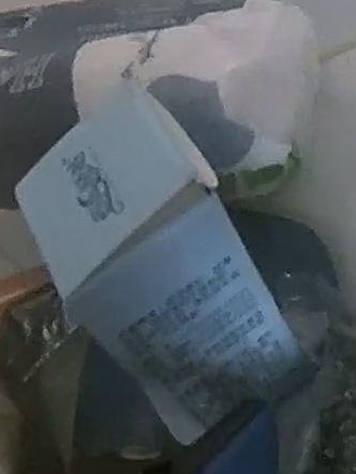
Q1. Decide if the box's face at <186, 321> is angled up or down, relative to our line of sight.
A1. Down

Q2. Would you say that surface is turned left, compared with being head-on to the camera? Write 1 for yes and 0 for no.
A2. 0

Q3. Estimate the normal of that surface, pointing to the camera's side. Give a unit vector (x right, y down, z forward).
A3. x=0.42, y=0.62, z=-0.67

